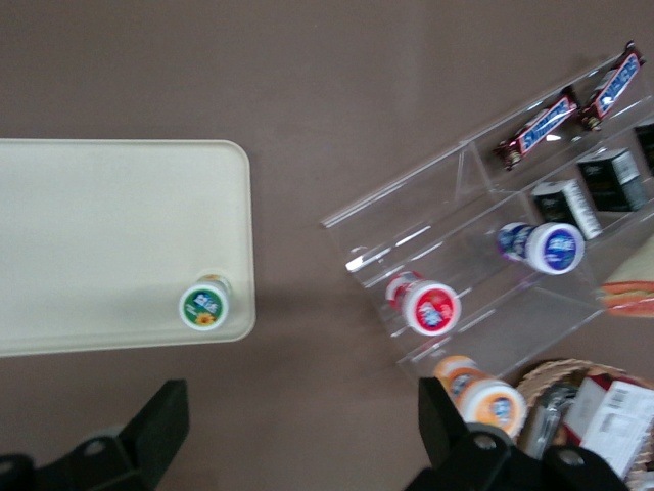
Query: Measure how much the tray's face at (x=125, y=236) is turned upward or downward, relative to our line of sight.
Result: 4 degrees down
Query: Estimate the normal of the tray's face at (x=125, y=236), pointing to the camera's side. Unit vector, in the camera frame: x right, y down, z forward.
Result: x=0.14, y=0.09, z=-0.99
